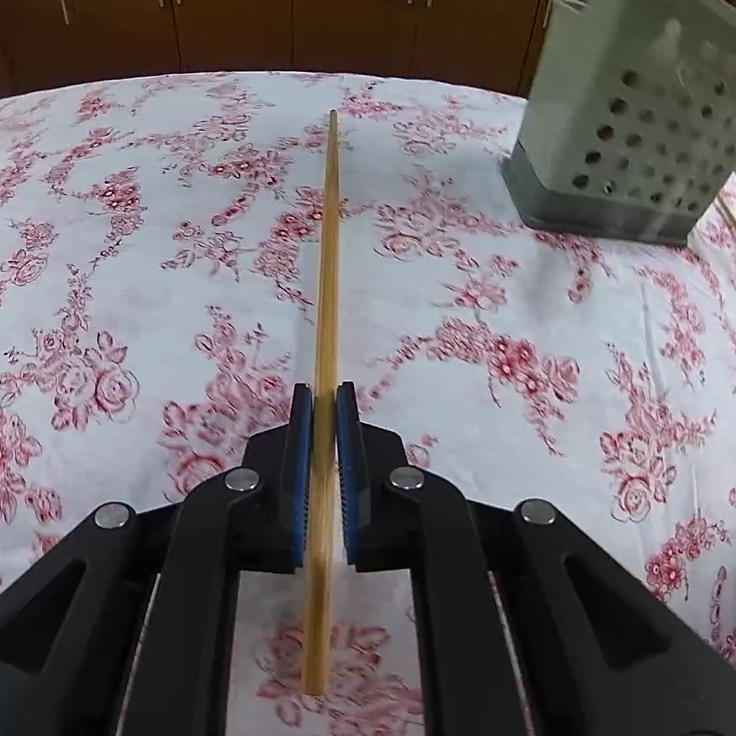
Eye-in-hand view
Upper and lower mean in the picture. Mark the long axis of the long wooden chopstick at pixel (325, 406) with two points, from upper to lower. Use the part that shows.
(333, 109) and (315, 695)

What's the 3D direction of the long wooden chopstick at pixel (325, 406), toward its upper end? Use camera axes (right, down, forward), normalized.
(-0.03, -0.89, 0.45)

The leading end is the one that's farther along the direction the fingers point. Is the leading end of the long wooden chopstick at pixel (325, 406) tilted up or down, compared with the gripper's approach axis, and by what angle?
38° up

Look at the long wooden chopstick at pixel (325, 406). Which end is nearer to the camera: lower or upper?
lower

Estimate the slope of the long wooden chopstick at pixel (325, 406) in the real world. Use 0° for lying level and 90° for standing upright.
1°

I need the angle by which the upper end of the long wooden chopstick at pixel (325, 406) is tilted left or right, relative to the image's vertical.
2° right

